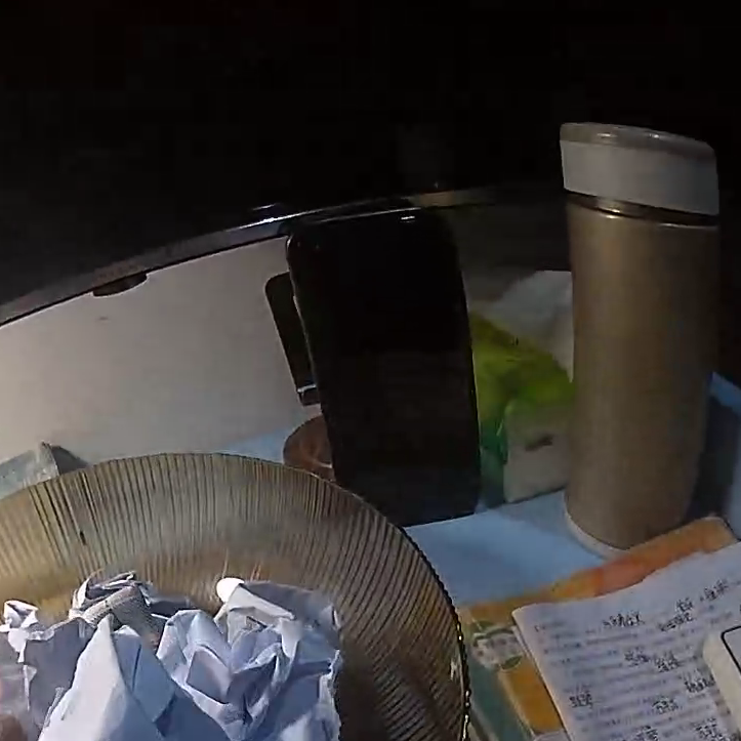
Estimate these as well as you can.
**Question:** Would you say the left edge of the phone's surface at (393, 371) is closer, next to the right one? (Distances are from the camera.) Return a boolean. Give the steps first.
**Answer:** Normal (right, down, forward): [0.18, 0.28, -0.94]
Result: true

